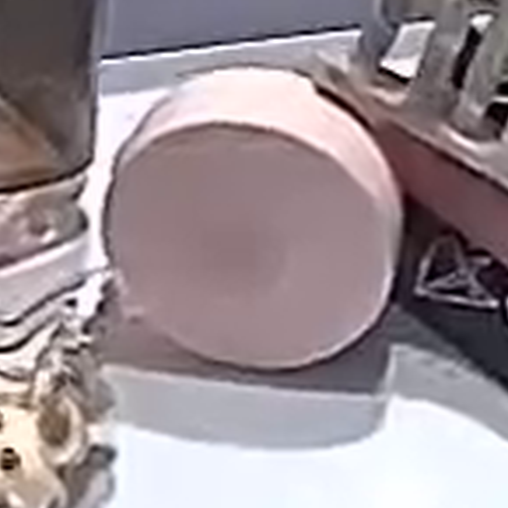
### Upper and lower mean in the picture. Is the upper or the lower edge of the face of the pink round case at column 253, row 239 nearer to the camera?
Upper.

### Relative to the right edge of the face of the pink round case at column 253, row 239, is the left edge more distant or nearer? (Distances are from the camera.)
More distant.

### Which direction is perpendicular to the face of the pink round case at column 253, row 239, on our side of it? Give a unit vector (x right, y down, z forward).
[-0.20, 0.49, -0.85]

